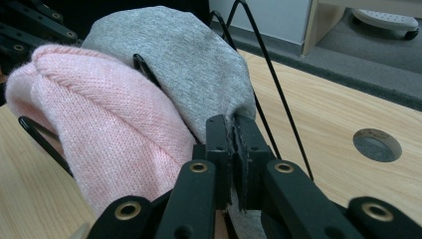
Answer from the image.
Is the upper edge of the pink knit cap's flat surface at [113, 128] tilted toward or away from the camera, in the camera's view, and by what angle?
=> Away by 1 degree.
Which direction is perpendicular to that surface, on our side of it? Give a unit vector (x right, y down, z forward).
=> [0.20, -0.06, -0.98]
